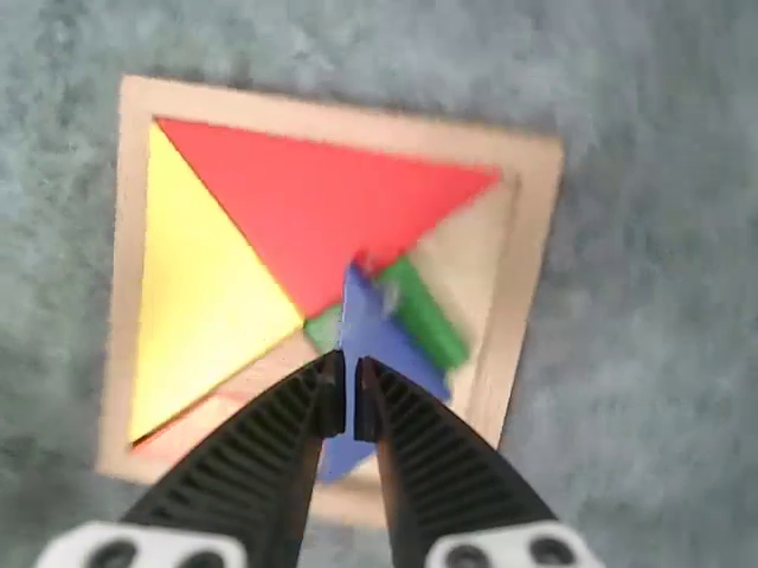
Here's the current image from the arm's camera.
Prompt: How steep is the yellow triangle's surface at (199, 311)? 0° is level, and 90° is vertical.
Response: 3°

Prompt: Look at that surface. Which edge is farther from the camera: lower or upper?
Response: lower

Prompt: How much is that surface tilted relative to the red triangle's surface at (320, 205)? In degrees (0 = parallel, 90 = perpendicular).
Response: 3°

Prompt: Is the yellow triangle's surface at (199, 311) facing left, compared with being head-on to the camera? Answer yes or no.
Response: yes

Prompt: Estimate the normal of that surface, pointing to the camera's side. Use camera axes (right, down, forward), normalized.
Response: (-0.12, 0.19, -0.97)

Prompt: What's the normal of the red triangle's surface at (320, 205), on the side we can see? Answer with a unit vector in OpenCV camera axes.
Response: (-0.08, 0.22, -0.97)

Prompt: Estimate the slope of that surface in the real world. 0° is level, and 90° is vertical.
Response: 0°

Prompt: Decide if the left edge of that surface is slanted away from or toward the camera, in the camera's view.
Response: away

